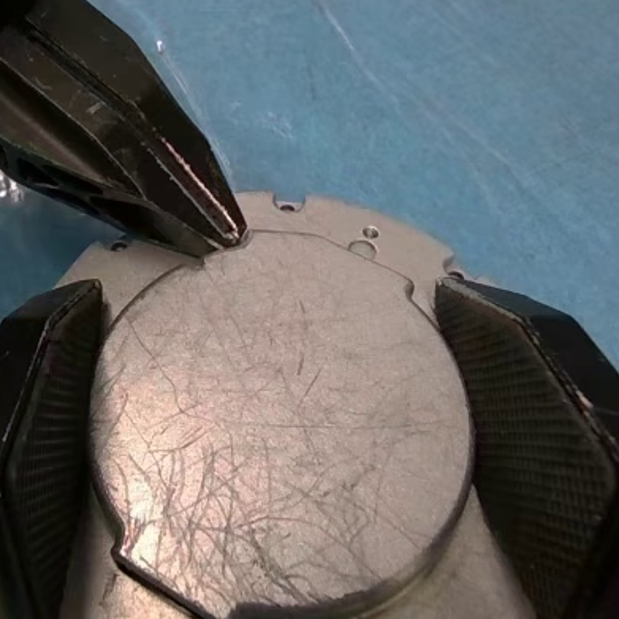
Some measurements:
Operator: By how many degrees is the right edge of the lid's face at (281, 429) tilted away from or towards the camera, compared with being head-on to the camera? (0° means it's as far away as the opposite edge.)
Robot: 5 degrees away
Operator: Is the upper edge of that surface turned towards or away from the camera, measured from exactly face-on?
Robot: Away
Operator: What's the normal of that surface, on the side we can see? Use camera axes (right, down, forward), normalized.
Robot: [0.10, -0.57, -0.81]
